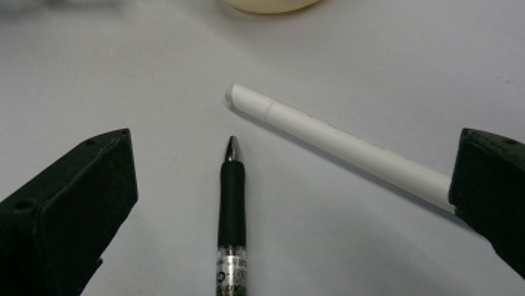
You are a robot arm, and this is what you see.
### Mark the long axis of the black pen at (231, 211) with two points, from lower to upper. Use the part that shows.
(231, 295) and (232, 136)

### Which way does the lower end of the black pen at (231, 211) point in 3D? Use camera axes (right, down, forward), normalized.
[0.05, 0.84, -0.54]

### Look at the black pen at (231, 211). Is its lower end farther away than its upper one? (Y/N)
N

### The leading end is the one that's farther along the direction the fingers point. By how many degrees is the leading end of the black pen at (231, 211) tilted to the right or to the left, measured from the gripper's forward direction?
Left by 3°

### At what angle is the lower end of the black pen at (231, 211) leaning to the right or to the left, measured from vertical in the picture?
0°

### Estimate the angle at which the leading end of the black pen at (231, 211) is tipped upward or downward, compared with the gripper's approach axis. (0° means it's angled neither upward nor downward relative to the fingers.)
Up by 34°

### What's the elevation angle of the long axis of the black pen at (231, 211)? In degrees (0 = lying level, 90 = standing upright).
1°

